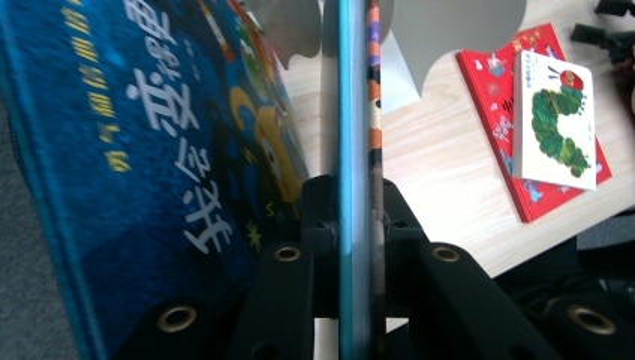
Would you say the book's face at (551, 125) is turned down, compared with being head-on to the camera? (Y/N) N
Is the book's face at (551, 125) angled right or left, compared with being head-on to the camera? right
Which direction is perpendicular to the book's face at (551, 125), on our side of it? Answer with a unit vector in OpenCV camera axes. x=0.25, y=-0.13, z=-0.96
